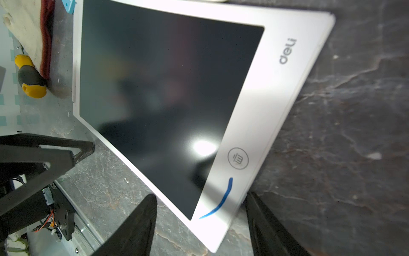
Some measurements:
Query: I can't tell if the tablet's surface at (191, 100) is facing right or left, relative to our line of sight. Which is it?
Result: left
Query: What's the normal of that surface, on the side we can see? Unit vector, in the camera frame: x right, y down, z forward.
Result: x=-0.48, y=0.14, z=-0.86
